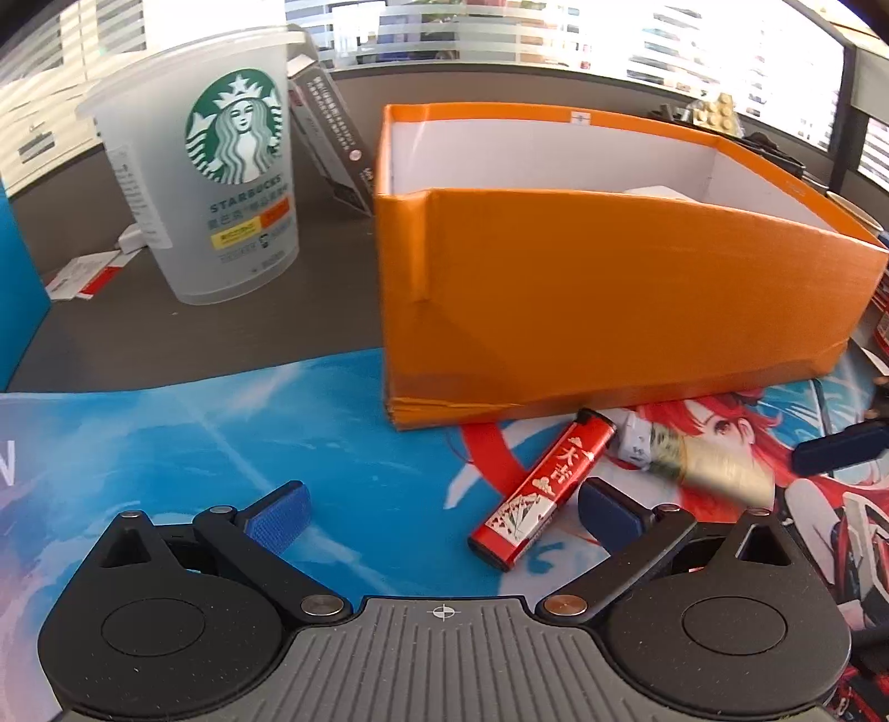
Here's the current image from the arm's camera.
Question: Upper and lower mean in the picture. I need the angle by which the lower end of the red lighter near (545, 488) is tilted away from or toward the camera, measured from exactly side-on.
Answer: toward the camera by 29°

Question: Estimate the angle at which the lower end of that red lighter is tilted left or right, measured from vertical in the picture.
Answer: left by 39°

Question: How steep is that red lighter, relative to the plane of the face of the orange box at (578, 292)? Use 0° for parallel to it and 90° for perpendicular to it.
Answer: 43°

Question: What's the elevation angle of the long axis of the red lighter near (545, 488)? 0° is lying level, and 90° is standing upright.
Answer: 3°

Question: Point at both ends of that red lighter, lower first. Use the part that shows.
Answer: (483, 559) and (603, 414)

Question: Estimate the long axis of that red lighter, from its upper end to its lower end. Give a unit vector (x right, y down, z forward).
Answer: x=-0.68, y=0.54, z=-0.50

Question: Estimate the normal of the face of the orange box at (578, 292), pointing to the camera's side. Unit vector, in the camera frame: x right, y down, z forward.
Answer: x=0.08, y=0.66, z=-0.75

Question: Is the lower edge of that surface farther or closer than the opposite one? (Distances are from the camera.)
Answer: farther

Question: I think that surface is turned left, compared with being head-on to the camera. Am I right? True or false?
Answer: false

